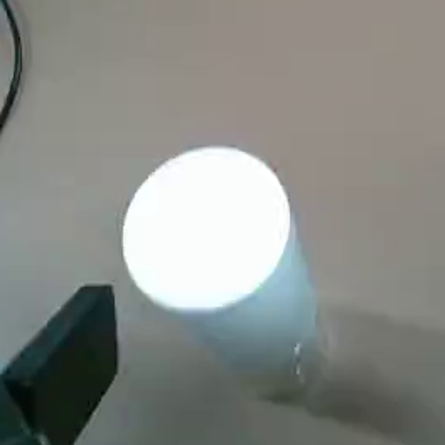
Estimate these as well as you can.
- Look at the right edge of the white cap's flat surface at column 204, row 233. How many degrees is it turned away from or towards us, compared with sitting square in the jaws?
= towards by 2°
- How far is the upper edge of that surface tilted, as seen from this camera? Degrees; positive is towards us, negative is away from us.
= -21
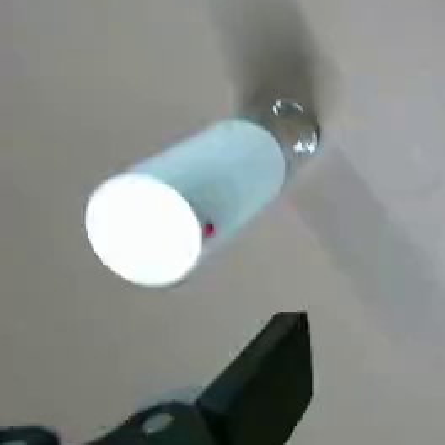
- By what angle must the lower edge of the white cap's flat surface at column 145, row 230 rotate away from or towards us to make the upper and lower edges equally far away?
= turn it towards us by 23°
